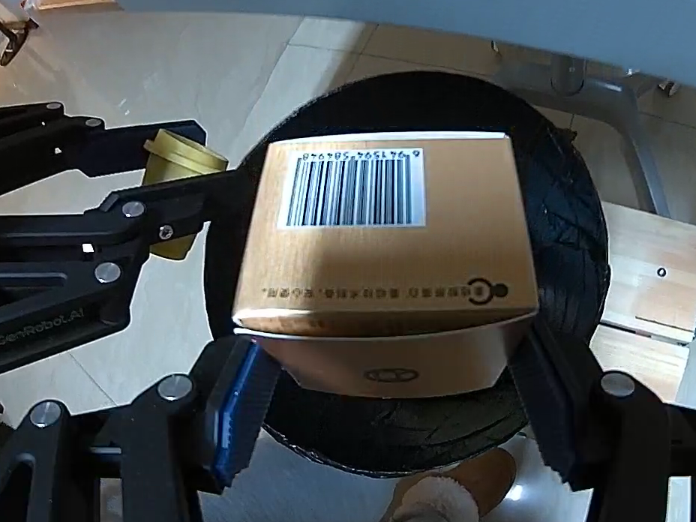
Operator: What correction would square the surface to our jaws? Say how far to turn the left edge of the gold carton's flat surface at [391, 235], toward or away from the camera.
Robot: Turn it toward the camera by 2°
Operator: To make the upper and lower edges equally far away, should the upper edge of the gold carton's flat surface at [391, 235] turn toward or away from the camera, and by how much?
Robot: Turn it toward the camera by 31°
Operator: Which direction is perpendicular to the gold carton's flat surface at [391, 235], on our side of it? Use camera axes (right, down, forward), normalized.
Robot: x=-0.13, y=-0.46, z=-0.88
